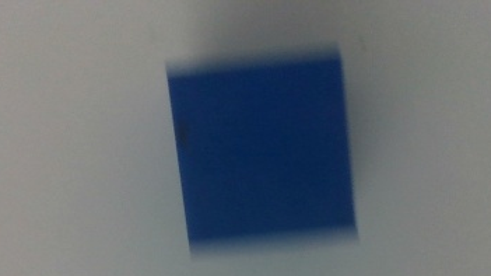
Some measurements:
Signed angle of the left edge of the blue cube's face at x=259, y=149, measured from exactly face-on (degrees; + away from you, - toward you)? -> 1
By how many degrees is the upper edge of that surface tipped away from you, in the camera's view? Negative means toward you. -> 2
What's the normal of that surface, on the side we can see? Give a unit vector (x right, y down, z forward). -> x=-0.04, y=-0.05, z=-1.00
